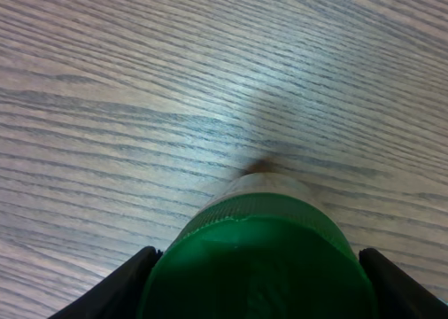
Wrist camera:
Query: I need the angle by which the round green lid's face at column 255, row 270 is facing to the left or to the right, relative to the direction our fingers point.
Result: 2 degrees right
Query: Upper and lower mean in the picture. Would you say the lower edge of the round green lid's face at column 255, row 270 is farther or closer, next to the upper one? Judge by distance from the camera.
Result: Farther
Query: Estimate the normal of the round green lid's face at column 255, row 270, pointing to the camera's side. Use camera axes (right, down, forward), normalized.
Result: [-0.12, 0.09, -0.99]
